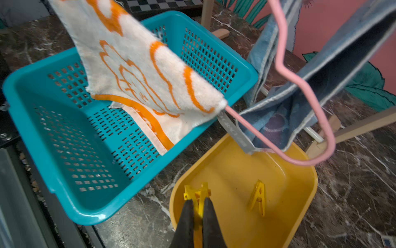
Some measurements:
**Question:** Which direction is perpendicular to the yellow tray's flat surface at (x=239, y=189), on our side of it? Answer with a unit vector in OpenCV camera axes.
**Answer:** (0.13, -0.50, -0.86)

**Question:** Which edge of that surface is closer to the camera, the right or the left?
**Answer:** the left edge

